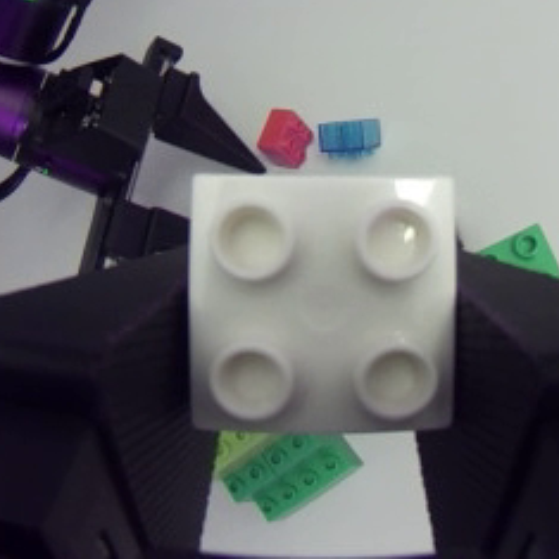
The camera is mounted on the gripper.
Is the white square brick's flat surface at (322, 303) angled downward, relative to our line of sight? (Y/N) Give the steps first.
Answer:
Normal (right, down, forward): (-0.06, 0.13, -0.99)
Result: Y
